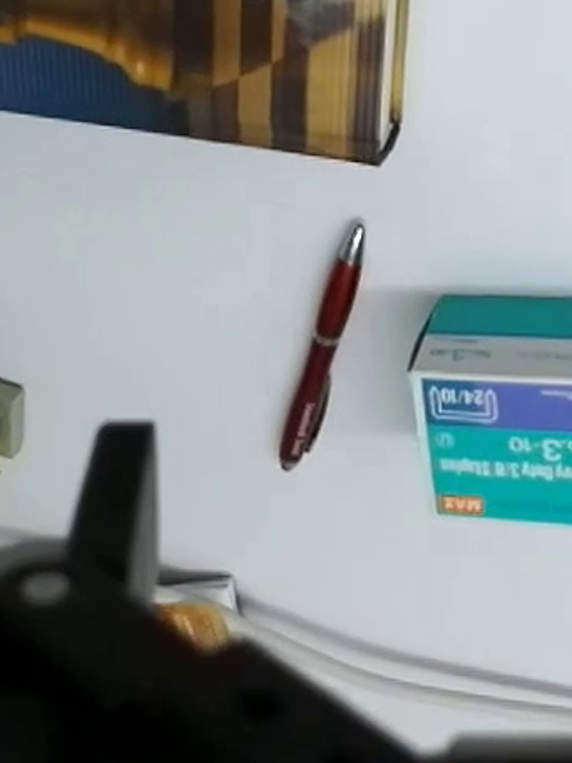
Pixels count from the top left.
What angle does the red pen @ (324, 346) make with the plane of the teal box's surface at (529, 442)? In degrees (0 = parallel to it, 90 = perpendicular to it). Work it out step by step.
Ends: lower (289, 471); upper (359, 221)
Axis, upper to lower (right, down, forward): x=-0.20, y=0.77, z=0.60
Other normal: x=-0.30, y=0.56, z=-0.77
Result: 2 degrees.
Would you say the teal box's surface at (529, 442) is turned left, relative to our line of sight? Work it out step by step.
Normal (right, down, forward): x=-0.30, y=0.56, z=-0.77
Result: Yes.
